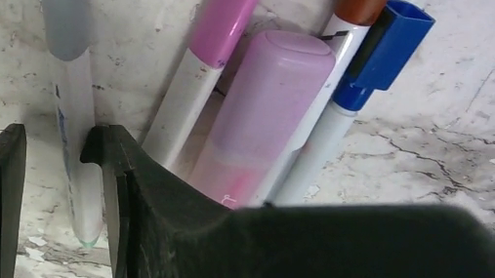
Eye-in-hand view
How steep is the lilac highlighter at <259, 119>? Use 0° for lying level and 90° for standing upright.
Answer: 2°.
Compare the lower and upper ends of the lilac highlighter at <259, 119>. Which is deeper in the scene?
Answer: Lower.
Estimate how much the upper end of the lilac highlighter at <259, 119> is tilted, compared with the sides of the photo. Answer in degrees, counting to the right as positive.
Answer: 24
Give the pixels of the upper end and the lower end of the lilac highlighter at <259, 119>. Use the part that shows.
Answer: <297, 31> and <221, 204>
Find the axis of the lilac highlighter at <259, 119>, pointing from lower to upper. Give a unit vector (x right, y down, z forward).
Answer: (0.31, -0.72, -0.62)
